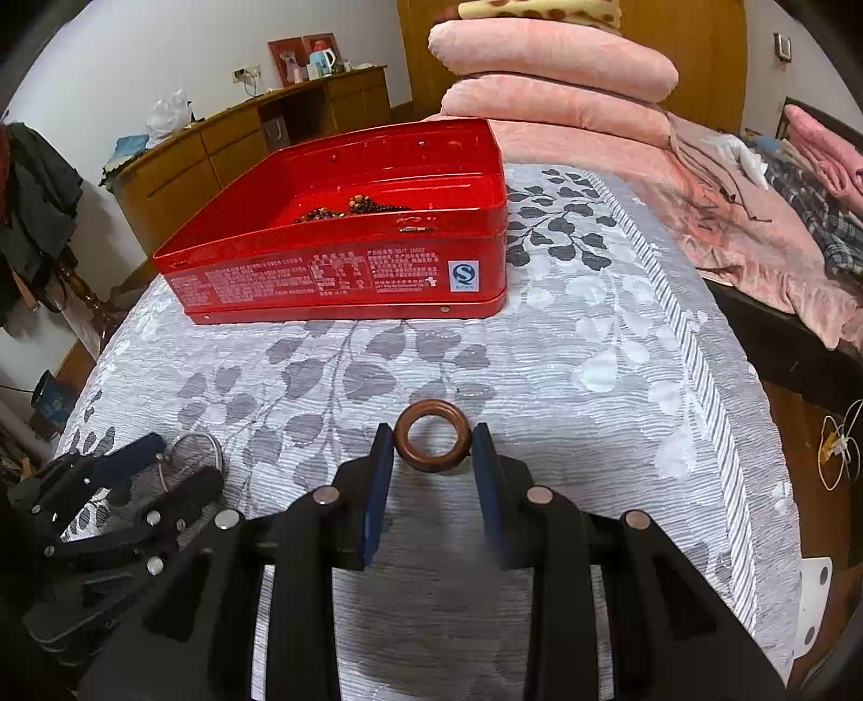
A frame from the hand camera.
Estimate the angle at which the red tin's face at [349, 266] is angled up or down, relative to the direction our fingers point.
36 degrees down
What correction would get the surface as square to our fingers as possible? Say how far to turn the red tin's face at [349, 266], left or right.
turn it 7 degrees right
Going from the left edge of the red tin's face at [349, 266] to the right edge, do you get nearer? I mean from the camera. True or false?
true
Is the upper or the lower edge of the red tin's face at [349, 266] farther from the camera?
lower
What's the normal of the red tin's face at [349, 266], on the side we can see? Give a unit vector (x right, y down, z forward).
[-0.10, 0.77, -0.64]
